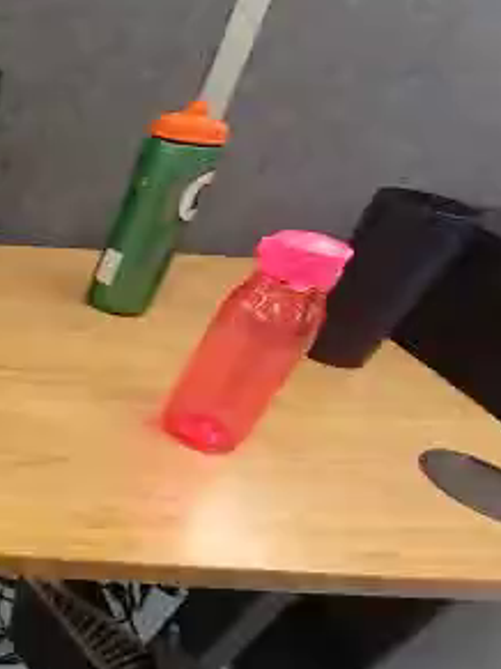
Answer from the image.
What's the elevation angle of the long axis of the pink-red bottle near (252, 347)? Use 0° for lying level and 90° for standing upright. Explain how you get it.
Ends: lower (193, 446); upper (319, 234)
Axis, upper to lower (right, down, forward): (-0.37, 0.86, 0.34)
Up: (0.39, -0.85, -0.36)
Result: 89 deg
